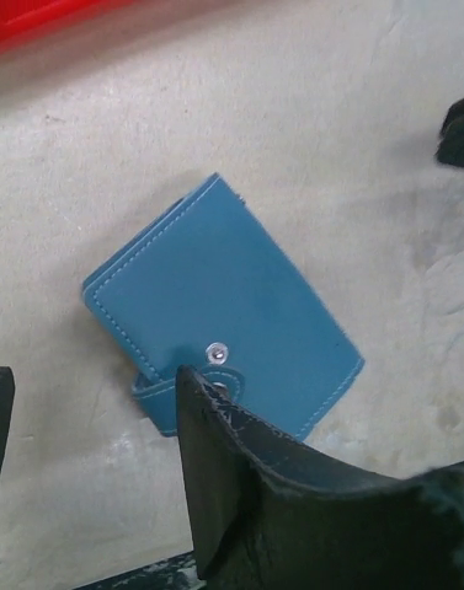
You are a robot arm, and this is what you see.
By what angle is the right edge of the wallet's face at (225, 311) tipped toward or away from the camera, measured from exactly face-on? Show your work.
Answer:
Normal (right, down, forward): [0.50, -0.07, -0.86]
Result: away by 29 degrees
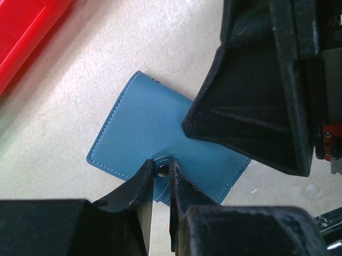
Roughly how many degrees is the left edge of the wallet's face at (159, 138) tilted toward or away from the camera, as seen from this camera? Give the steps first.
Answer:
Normal (right, down, forward): [-0.03, 0.16, -0.99]
Result: away by 5 degrees
